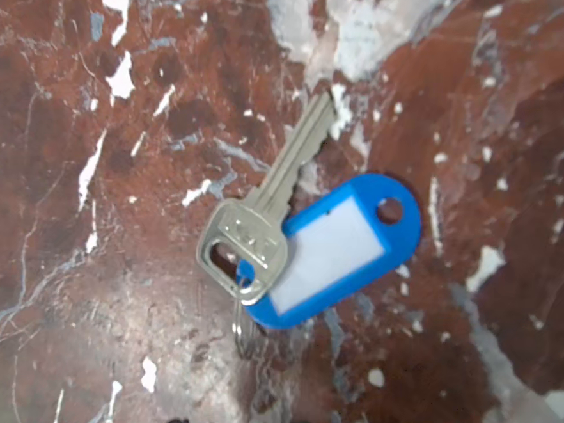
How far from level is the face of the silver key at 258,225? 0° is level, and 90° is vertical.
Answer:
9 deg
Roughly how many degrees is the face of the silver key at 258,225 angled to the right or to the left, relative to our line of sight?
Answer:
22 deg to the left
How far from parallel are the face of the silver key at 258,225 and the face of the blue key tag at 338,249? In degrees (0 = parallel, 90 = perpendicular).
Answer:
10 deg
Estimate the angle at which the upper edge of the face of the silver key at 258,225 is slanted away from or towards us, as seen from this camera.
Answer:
7 deg away from us
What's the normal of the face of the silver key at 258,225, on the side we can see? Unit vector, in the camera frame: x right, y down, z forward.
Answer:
[-0.32, -0.13, -0.94]
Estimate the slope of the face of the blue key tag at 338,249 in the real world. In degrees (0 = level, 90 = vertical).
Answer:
2 deg
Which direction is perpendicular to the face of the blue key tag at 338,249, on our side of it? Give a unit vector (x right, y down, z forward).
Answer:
[-0.21, -0.02, -0.98]
